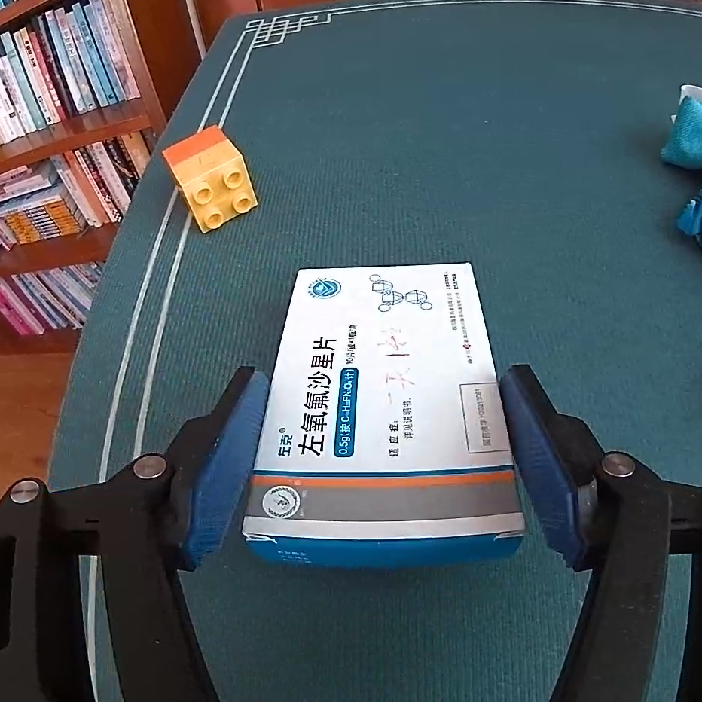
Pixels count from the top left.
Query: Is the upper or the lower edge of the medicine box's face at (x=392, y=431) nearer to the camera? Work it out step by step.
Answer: Normal (right, down, forward): [-0.10, -0.67, -0.73]
Result: lower
